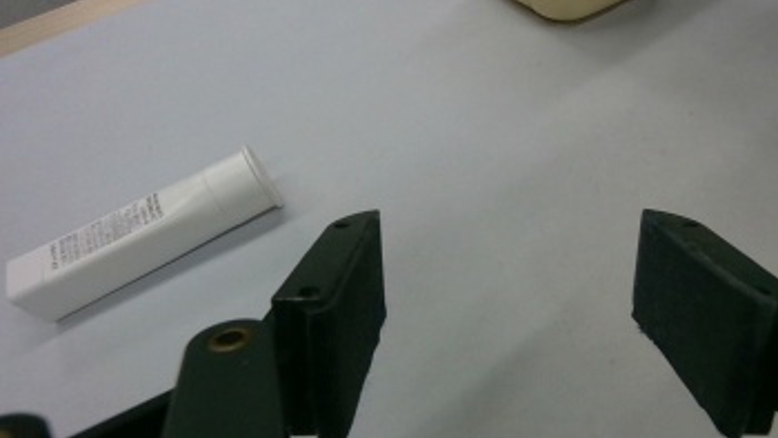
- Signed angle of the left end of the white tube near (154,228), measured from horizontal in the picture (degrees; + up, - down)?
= -27
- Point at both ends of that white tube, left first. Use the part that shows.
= (12,301) and (264,172)
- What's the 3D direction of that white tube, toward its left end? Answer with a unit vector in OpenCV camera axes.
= x=-0.87, y=0.49, z=-0.05
